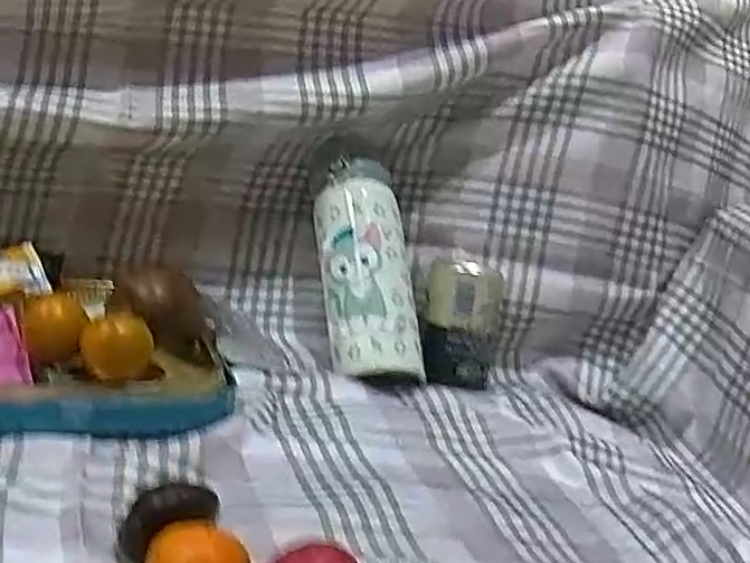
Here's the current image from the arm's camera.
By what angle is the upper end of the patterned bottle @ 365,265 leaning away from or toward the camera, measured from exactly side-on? Away by 27 deg
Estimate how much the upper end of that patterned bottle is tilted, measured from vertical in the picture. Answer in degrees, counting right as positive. -7
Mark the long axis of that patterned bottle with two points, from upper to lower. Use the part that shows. 347,143 and 380,389
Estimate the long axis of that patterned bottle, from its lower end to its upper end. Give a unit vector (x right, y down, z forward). (-0.09, -0.90, 0.42)
